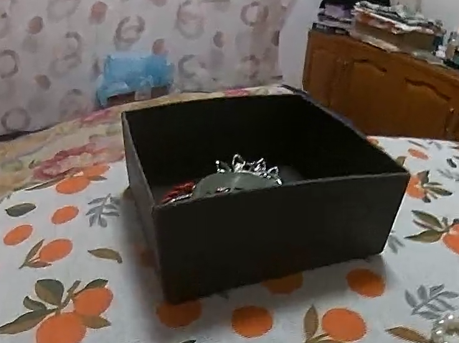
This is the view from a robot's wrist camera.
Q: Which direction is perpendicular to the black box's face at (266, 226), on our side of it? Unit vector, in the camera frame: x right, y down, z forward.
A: x=0.32, y=0.47, z=-0.82
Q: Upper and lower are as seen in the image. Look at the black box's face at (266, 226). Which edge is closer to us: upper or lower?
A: upper
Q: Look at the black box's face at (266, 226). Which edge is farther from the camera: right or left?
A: right
